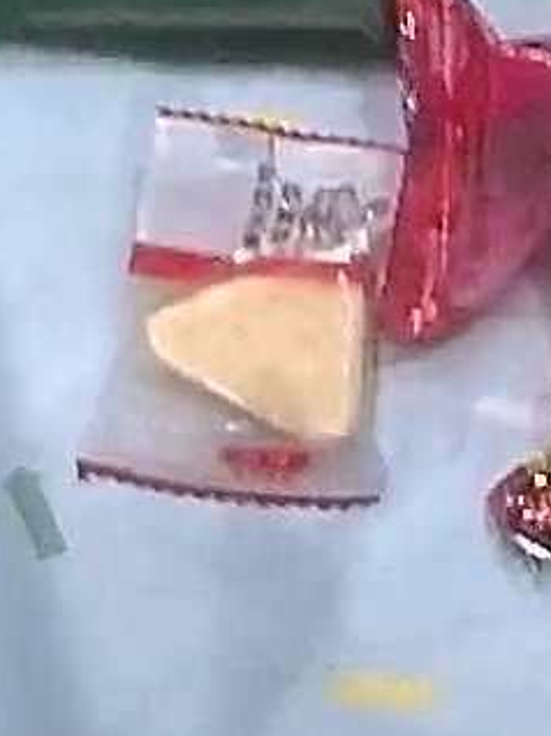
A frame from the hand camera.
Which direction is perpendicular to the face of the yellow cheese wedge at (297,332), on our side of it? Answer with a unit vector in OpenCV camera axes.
(-0.04, -0.13, -0.99)
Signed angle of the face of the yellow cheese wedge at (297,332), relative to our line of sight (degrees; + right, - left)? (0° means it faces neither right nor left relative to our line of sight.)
-2
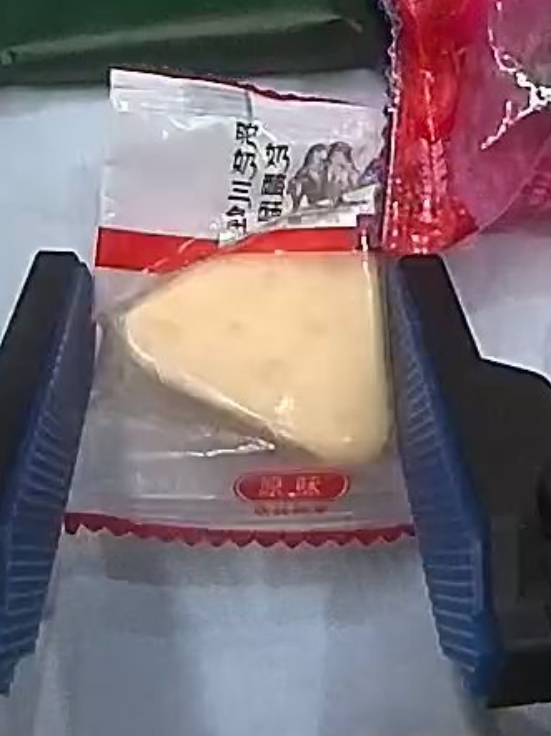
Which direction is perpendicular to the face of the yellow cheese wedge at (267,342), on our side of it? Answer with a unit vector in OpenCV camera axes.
(0.01, -0.28, -0.96)
